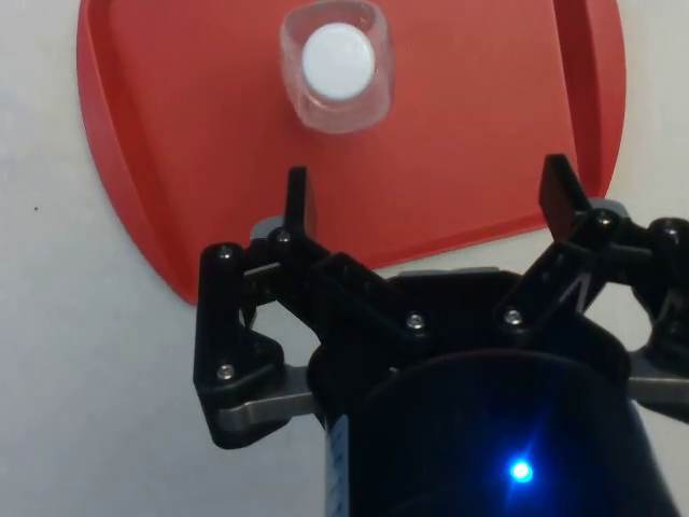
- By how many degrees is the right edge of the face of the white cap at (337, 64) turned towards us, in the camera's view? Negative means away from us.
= 0
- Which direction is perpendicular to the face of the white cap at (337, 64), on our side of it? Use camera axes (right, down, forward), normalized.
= (0.01, 0.38, -0.93)
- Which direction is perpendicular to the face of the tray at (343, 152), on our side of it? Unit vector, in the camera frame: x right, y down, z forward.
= (0.01, 0.25, -0.97)
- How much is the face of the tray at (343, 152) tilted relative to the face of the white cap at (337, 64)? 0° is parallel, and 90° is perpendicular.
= 8°
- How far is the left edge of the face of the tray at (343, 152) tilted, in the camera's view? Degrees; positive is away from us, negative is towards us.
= 0
